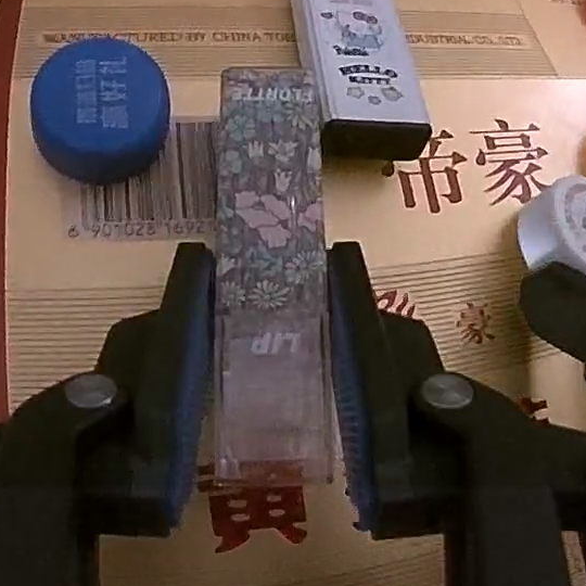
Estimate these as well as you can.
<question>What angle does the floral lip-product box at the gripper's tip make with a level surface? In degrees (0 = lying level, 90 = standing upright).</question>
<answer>3°</answer>
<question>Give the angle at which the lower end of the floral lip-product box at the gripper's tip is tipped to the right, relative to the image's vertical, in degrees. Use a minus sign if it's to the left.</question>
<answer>1</answer>
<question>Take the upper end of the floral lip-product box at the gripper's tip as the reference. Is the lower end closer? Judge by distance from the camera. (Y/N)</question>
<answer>Y</answer>
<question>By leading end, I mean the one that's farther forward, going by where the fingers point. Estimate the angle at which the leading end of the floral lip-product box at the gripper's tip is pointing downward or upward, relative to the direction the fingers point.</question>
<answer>Up by 42°</answer>
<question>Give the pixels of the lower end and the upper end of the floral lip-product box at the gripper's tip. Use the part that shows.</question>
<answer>(278, 485) and (268, 66)</answer>
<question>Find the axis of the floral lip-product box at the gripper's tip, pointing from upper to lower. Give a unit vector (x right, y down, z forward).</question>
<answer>x=0.04, y=0.96, z=-0.26</answer>
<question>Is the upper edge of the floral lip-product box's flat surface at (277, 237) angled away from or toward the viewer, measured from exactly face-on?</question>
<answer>Away</answer>
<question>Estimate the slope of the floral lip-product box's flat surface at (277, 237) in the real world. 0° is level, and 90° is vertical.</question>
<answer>4°</answer>
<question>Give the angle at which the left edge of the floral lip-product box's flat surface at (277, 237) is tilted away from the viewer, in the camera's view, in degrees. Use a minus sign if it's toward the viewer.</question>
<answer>-8</answer>
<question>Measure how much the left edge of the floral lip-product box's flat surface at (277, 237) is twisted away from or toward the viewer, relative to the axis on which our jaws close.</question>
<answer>Toward by 6°</answer>
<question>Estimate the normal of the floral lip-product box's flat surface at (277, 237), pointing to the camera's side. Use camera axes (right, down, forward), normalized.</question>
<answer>x=0.15, y=-0.28, z=-0.95</answer>
